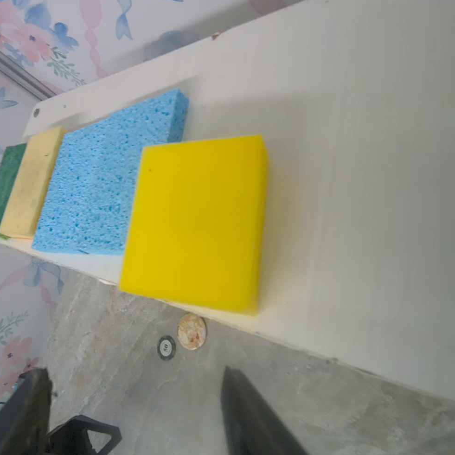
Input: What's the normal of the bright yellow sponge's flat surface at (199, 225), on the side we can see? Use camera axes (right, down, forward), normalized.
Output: [-0.24, -0.26, -0.94]
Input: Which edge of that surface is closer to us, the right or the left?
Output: the right edge
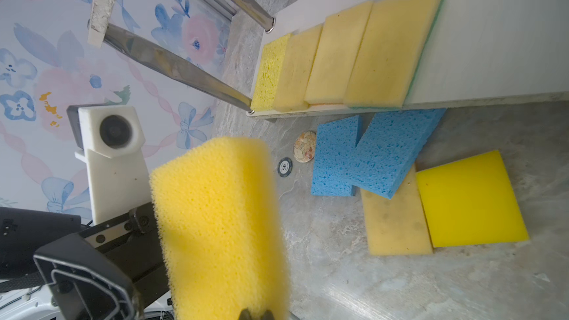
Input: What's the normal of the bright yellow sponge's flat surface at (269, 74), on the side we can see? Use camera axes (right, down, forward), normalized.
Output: [-0.68, -0.23, -0.70]
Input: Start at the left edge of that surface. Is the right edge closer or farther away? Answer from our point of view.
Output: closer
